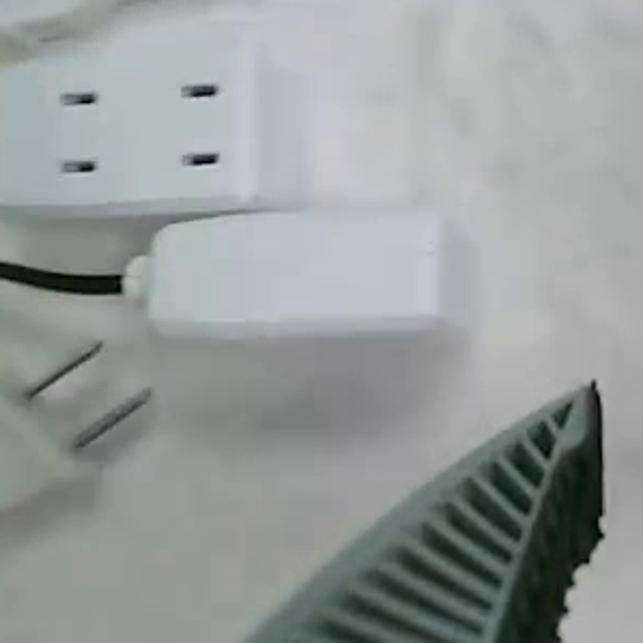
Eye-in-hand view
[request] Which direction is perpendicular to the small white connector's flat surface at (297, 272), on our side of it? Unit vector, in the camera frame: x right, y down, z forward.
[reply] x=-0.37, y=-0.09, z=-0.93
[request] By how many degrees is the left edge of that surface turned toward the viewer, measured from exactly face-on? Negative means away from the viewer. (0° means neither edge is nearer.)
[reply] -23
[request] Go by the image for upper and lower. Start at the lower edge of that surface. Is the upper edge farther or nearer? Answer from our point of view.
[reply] Farther
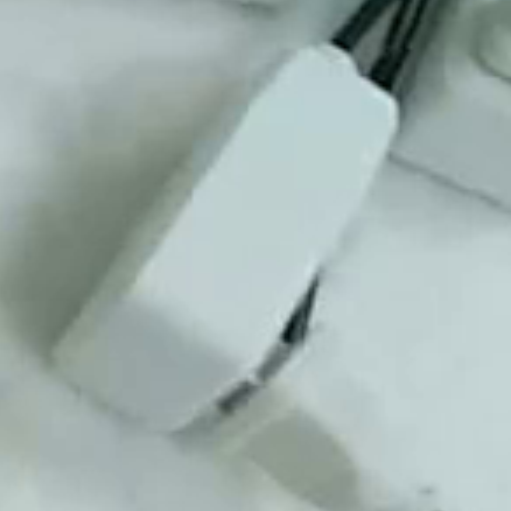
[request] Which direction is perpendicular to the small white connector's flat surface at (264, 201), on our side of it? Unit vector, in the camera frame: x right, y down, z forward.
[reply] x=0.41, y=-0.37, z=-0.83
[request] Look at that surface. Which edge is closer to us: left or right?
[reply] Left
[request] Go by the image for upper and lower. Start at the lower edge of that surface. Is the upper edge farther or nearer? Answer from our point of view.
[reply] Farther
